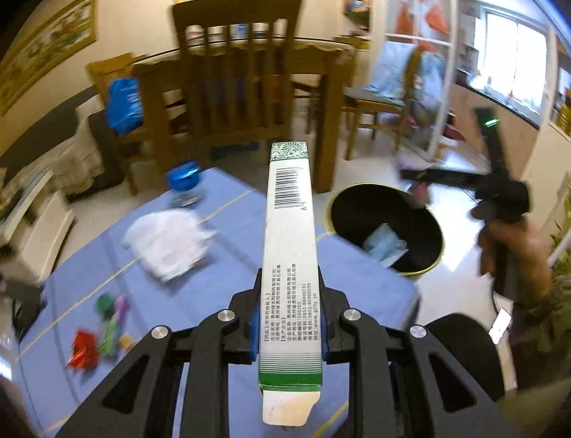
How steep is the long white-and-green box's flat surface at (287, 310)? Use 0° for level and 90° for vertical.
11°.
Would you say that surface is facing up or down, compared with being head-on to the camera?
Up.
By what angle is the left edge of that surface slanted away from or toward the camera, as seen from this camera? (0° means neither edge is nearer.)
Away by 8°.
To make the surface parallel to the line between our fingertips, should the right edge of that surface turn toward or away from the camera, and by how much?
Turn it away from the camera by 9°.
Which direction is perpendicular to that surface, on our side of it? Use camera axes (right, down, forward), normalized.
[-0.15, -0.63, -0.77]
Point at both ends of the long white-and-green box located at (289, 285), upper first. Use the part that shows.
(288, 141) and (290, 426)
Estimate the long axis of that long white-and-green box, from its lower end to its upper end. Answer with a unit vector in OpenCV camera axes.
[0.00, -0.80, 0.61]
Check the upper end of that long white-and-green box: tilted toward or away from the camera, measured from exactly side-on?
Away.
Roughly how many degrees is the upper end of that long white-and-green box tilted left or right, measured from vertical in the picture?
0°.
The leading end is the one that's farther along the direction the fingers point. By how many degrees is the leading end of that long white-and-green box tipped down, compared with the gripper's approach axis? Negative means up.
-38
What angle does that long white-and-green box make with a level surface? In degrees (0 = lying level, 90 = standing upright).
9°.
